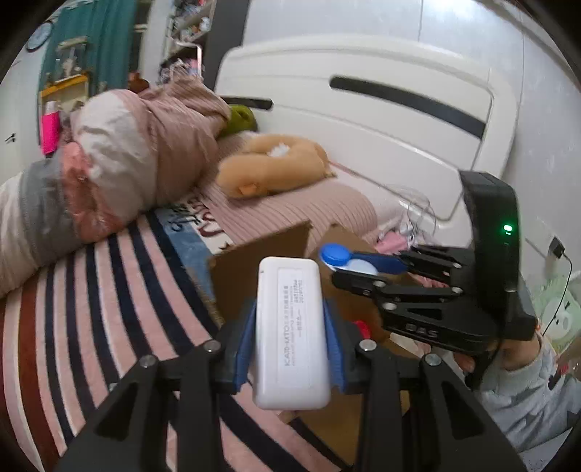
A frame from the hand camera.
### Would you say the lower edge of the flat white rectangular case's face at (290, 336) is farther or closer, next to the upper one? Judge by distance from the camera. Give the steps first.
Normal (right, down, forward): (0.14, -0.68, -0.72)
Result: closer

